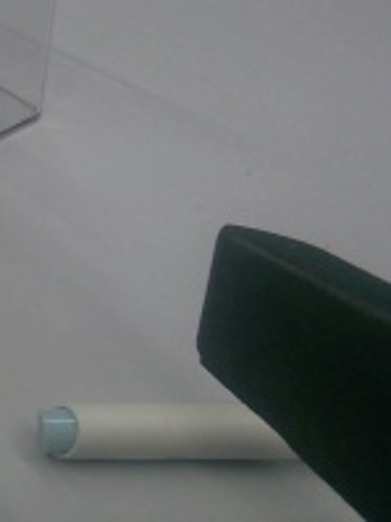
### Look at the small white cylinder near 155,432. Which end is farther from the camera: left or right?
Right.

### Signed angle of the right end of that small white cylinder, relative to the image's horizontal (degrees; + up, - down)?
1

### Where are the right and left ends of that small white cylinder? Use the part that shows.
288,430 and 41,434

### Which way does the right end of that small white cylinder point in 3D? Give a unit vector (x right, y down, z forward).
x=0.90, y=-0.06, z=0.42

